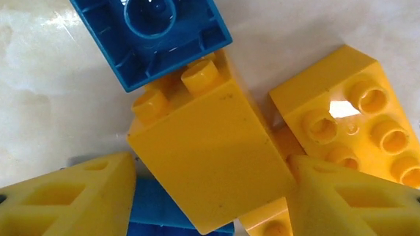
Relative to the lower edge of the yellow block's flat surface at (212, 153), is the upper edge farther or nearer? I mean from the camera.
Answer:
Nearer
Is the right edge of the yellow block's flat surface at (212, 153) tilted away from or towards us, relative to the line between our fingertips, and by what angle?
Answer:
1° away from us
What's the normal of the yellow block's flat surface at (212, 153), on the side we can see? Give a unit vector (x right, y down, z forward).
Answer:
(0.02, 0.46, -0.89)
